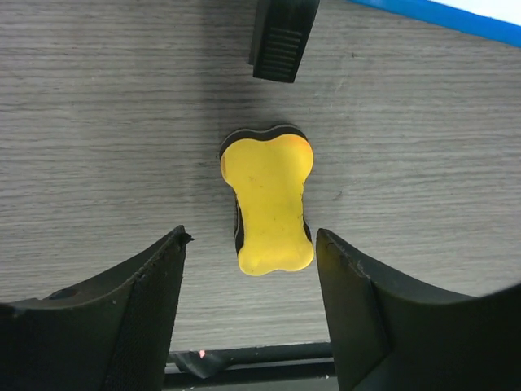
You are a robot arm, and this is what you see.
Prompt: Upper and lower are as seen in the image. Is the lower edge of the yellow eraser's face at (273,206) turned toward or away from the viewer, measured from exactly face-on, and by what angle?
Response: 26° away

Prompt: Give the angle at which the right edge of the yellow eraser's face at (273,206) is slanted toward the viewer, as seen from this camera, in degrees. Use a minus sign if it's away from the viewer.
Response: -8

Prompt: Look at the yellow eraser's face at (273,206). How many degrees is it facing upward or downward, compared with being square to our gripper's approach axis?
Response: 26° up

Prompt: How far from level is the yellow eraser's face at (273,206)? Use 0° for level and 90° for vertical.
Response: 5°

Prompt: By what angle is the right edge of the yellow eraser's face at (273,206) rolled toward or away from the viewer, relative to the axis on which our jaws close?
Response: 4° away

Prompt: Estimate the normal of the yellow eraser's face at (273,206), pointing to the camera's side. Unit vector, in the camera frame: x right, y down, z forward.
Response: (0.08, 0.40, -0.91)

